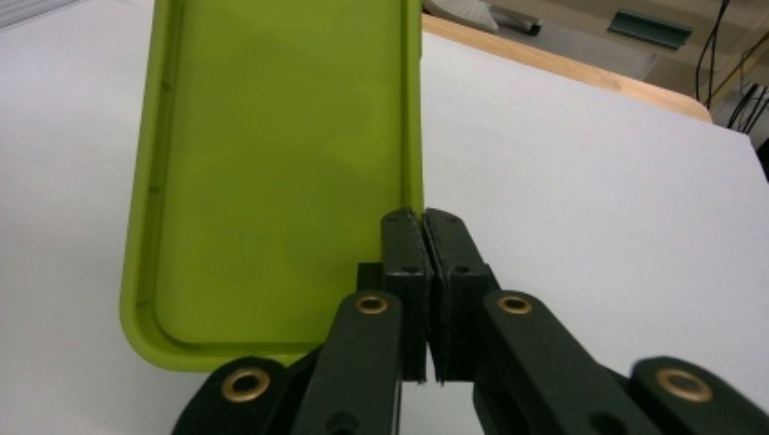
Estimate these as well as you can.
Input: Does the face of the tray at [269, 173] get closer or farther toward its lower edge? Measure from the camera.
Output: closer
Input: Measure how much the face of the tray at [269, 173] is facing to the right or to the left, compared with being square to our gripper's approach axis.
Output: right by 3°
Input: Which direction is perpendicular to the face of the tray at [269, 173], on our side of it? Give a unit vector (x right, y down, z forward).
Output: [0.06, -0.10, -0.99]
